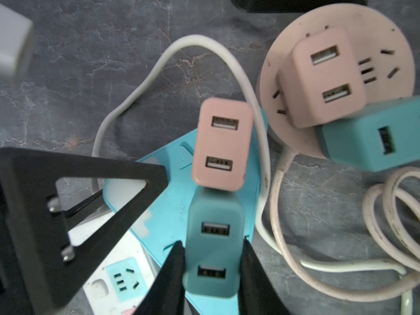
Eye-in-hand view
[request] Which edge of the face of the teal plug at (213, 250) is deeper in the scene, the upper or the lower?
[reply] Lower
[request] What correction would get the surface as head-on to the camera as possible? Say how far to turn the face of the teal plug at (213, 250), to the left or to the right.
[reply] Turn it right by 3 degrees
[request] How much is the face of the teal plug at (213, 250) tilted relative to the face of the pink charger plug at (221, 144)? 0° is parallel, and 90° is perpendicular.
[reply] 2 degrees
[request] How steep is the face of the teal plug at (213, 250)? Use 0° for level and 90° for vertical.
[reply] 5 degrees
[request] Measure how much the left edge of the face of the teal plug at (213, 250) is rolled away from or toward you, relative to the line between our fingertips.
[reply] Away by 4 degrees
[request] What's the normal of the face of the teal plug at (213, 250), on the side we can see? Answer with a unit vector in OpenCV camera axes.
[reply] x=-0.06, y=0.08, z=-1.00
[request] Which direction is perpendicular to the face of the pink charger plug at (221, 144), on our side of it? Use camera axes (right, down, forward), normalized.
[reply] x=-0.04, y=0.10, z=-0.99
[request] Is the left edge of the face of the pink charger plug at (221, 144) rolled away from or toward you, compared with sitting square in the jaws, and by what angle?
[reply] Away by 3 degrees
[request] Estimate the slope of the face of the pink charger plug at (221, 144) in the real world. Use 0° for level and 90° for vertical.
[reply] 5 degrees
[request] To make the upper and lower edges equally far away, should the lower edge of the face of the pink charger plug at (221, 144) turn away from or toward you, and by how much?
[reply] Turn it toward me by 2 degrees
